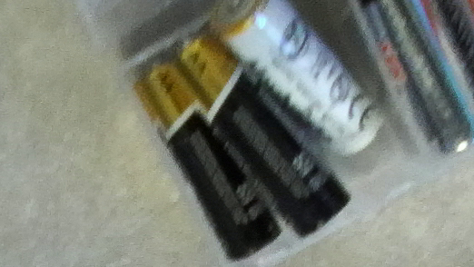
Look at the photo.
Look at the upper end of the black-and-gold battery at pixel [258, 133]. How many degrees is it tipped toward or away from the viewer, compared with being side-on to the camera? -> Toward the viewer by 4 degrees
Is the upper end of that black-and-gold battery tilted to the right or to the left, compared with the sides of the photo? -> To the left
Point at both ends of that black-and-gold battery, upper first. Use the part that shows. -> [188, 42] and [325, 223]
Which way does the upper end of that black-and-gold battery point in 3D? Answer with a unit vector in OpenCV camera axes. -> (-0.62, -0.78, -0.06)
